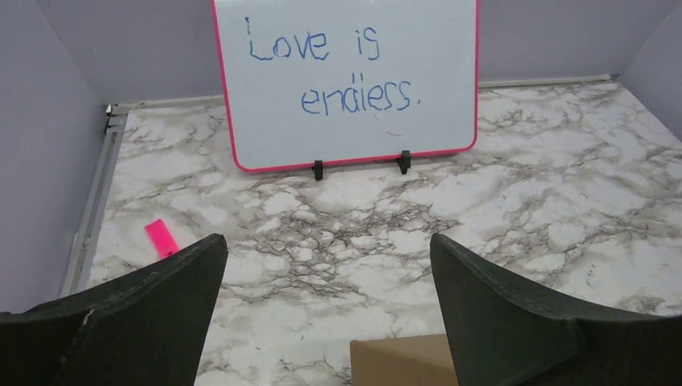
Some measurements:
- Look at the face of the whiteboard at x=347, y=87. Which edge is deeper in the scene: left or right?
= the right edge
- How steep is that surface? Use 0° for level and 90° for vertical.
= 49°
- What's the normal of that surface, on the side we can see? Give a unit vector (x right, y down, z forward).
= (0.17, 0.22, -0.96)
